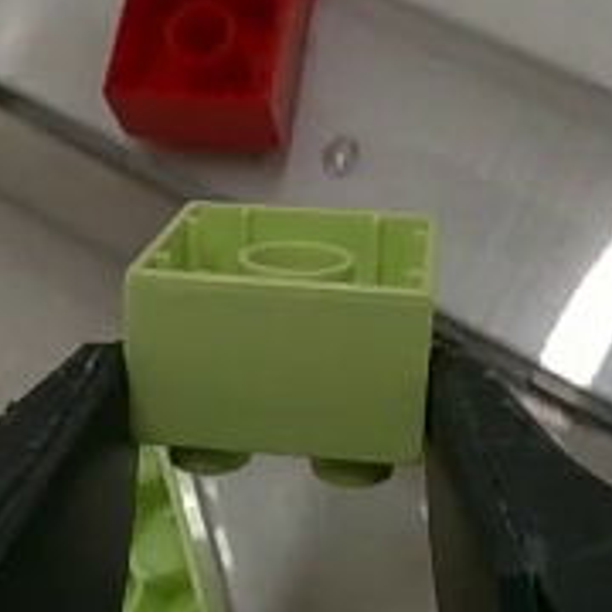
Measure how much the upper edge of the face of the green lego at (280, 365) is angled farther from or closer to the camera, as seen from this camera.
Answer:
closer to the camera by 18°
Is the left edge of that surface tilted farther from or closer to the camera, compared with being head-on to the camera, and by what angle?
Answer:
farther from the camera by 7°
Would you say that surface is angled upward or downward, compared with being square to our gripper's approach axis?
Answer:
upward
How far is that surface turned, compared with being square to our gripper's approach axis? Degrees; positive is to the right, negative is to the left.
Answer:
-6
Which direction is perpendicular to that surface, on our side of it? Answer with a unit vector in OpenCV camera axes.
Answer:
(-0.10, 0.27, -0.96)
